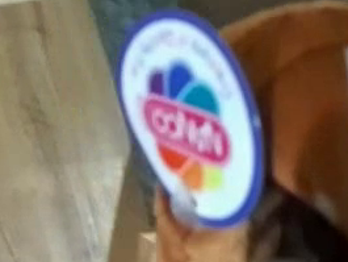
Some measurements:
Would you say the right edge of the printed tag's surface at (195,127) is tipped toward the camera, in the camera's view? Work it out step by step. Normal (right, down, forward): (-0.74, 0.22, -0.63)
Result: yes
